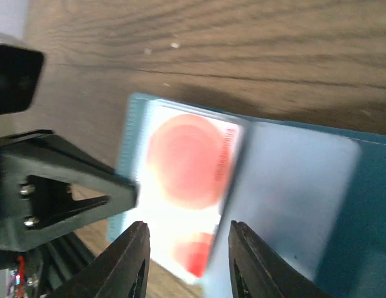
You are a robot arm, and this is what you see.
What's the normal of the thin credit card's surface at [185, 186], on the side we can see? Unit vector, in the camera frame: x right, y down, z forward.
[-0.64, -0.04, -0.77]
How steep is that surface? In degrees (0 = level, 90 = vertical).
3°
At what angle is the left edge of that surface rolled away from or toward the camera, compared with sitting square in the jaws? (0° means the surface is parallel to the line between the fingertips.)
41° away
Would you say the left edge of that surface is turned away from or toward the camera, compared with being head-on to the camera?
away
